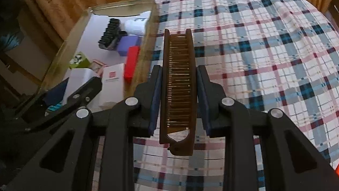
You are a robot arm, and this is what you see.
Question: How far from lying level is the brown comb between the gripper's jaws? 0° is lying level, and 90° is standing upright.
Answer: 12°

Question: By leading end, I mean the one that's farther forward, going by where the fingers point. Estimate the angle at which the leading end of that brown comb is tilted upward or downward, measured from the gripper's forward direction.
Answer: Upward by 40°

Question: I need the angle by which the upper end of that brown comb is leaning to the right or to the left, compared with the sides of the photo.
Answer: To the right by 1°

